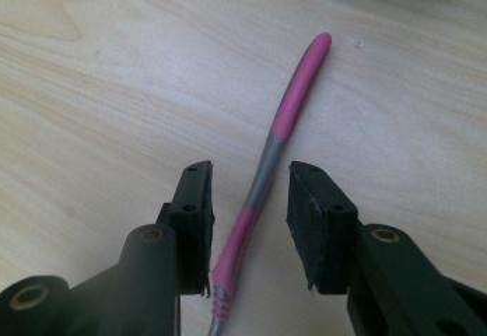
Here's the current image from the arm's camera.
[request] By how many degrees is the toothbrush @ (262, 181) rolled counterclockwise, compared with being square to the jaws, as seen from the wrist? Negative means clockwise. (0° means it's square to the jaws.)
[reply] -21
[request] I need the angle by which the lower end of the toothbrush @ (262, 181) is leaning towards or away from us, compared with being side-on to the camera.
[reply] Away from us by 4 deg
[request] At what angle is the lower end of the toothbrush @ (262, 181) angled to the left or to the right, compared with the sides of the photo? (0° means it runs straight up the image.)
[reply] To the left by 21 deg
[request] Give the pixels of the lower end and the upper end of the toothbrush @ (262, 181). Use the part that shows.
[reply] (203, 332) and (320, 30)
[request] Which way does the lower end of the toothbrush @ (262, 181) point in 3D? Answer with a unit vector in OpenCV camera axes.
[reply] x=-0.36, y=0.93, z=0.03
